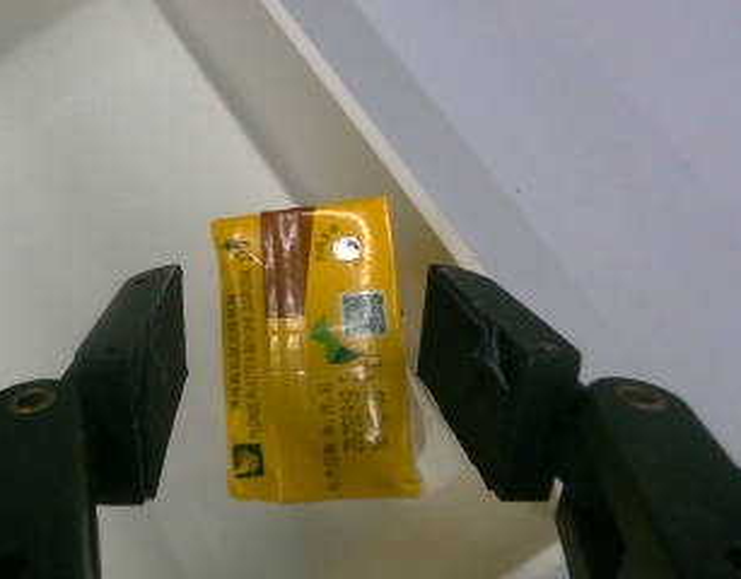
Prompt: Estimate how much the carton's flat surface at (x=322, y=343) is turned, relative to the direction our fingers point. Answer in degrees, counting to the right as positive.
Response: -7

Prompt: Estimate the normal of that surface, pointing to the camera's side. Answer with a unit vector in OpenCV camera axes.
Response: (0.08, -0.18, -0.98)

